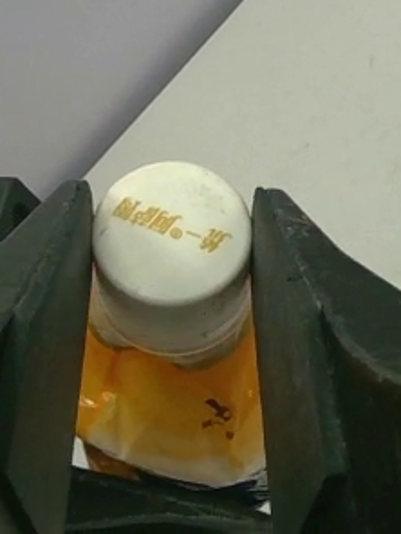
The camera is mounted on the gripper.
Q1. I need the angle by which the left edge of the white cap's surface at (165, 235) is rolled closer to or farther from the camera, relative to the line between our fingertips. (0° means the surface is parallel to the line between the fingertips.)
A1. 1° farther

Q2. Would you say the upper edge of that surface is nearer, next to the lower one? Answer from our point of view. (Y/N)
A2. N

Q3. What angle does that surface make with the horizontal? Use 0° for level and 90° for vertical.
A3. 23°

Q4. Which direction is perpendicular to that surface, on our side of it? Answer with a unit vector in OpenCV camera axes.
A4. (0.01, -0.33, -0.94)

